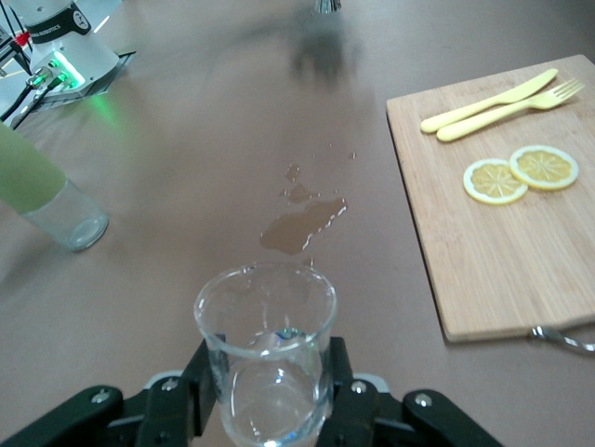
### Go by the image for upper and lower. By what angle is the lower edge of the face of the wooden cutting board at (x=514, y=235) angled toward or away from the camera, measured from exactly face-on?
36 degrees toward the camera.

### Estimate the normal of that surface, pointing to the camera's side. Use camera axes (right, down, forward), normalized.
x=-0.28, y=-0.60, z=-0.75

